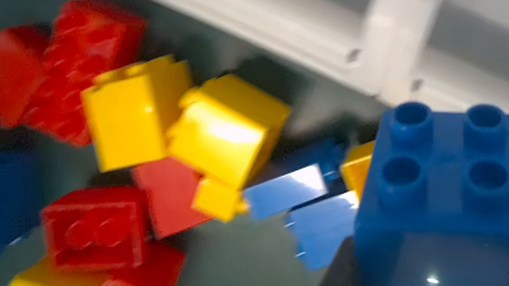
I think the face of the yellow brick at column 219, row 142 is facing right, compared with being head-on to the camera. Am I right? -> no
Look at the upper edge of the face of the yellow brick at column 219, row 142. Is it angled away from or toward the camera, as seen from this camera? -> toward
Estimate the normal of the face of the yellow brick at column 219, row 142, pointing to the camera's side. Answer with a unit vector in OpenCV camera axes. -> (-0.40, 0.30, -0.87)
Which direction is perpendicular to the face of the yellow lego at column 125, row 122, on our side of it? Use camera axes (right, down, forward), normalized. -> (-0.37, 0.33, -0.87)
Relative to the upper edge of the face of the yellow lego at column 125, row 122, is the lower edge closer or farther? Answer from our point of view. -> farther
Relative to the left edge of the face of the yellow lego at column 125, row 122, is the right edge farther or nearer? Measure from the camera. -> nearer
